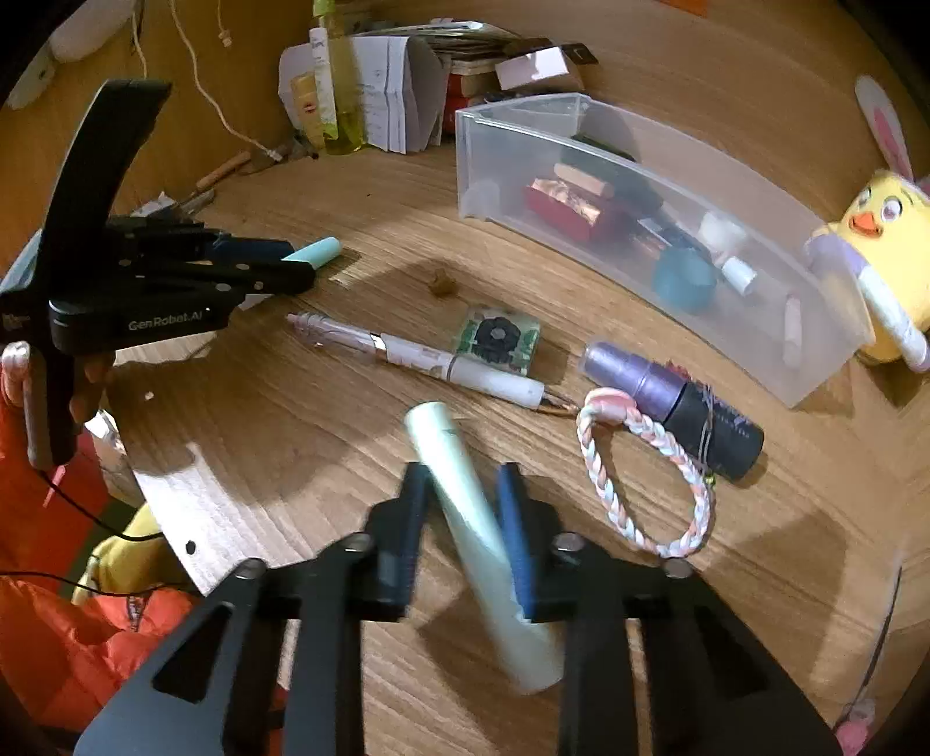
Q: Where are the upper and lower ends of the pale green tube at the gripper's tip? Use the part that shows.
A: (423,402) and (541,690)
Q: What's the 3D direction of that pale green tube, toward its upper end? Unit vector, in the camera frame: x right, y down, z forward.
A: (-0.36, -0.76, 0.54)
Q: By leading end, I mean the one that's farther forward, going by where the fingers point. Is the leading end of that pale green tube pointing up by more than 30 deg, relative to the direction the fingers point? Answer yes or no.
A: Yes
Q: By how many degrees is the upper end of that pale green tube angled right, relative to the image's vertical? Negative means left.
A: -22
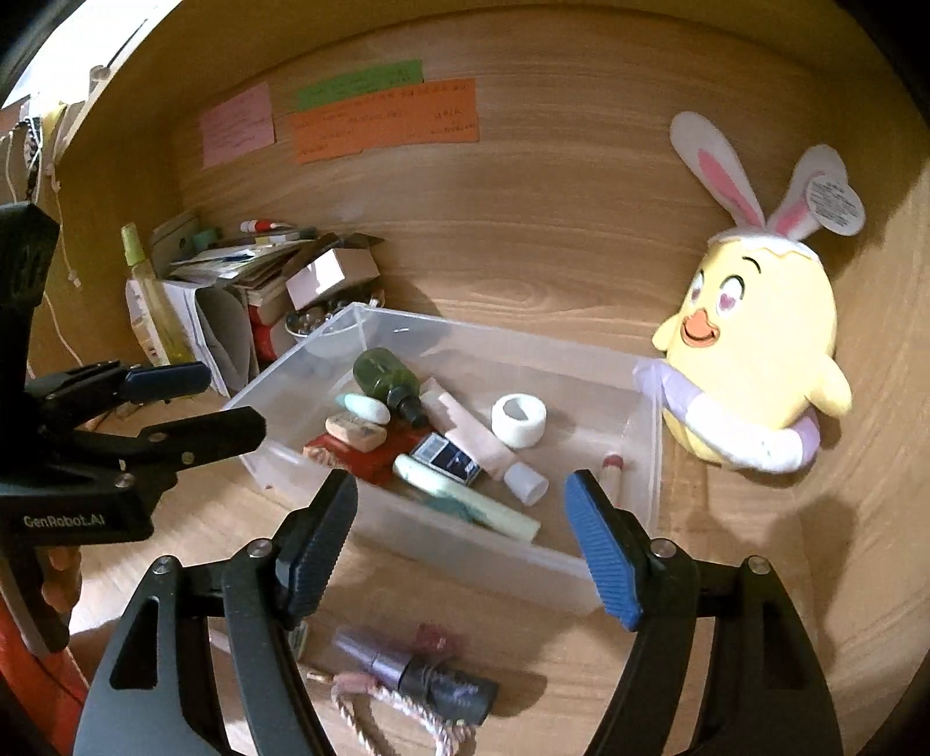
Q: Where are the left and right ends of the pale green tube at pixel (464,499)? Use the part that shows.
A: (394,460) and (535,534)
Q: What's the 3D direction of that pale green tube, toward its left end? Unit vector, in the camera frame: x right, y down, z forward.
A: (-0.83, -0.30, 0.47)
